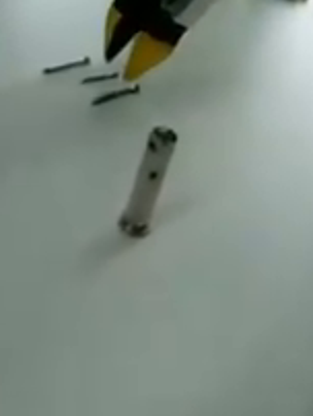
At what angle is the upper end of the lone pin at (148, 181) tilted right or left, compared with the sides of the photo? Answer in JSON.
{"direction": "right", "degrees": 19}
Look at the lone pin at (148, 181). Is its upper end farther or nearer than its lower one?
nearer
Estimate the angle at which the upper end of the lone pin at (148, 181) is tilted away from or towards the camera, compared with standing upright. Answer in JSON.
{"direction": "none", "degrees": 0}
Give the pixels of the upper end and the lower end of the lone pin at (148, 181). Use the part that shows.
(167, 127) and (129, 236)
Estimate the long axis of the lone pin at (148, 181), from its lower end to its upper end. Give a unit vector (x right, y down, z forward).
(0.26, -0.70, -0.66)
